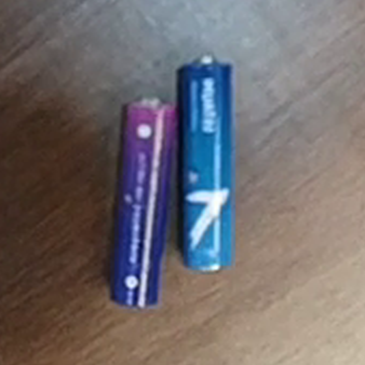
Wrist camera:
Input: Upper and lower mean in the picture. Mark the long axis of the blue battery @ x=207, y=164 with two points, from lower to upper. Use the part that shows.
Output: x=207, y=271 and x=207, y=57
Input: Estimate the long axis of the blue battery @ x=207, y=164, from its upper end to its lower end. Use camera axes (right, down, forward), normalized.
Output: (0.00, 0.99, 0.10)
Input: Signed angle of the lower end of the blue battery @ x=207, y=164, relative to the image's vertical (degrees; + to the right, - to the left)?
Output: 0
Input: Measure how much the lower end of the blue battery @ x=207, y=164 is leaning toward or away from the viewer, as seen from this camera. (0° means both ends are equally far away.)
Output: Away by 5 degrees.
